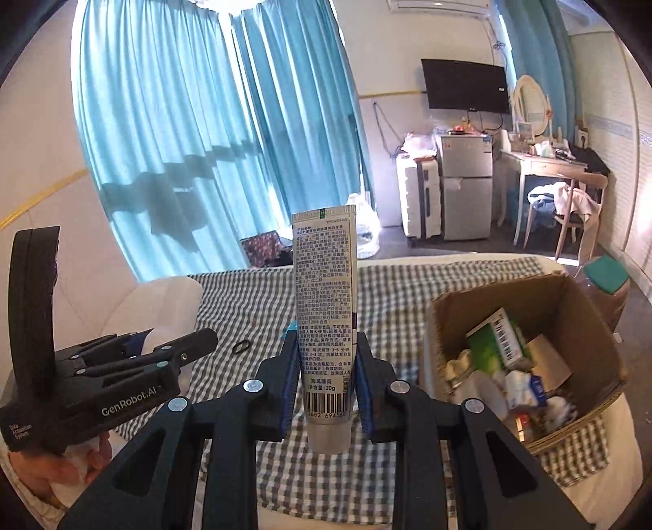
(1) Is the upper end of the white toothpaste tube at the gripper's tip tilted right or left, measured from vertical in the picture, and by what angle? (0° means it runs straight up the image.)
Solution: Left by 2°
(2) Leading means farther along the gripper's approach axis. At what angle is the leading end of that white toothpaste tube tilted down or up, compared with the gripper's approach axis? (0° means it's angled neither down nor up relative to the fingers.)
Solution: Up by 72°
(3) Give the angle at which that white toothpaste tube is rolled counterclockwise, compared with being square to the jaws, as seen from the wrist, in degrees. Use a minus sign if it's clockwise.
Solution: 2
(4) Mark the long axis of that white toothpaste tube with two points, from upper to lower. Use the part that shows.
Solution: x=321, y=205 and x=331, y=454
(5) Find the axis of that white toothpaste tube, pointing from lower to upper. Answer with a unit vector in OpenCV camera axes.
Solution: (-0.04, -1.00, 0.08)
